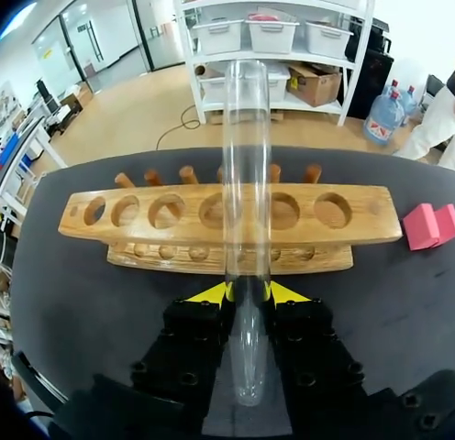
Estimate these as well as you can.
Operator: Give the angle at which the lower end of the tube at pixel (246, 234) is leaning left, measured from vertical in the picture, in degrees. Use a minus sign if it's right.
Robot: -1
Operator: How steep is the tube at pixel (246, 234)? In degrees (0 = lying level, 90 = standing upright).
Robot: 25°
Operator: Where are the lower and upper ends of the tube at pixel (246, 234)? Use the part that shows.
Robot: (251, 405) and (246, 60)
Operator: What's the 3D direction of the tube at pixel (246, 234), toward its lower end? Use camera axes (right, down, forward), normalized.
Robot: [0.01, 1.00, 0.01]
